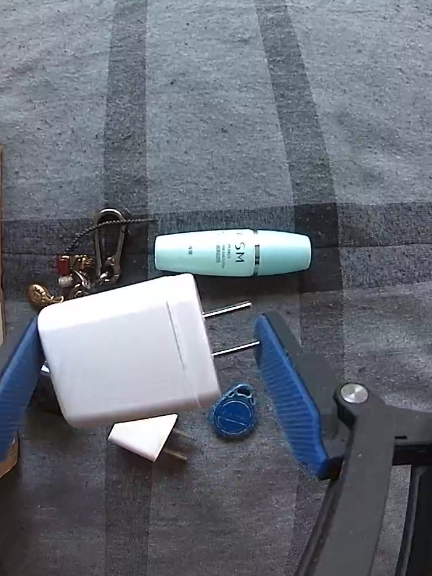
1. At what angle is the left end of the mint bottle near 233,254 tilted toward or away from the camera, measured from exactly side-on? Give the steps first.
Ends: left 153,254; right 312,252
Axis, right to left (right, down, forward): (-1.00, 0.00, -0.02)
Result: 4 deg toward.
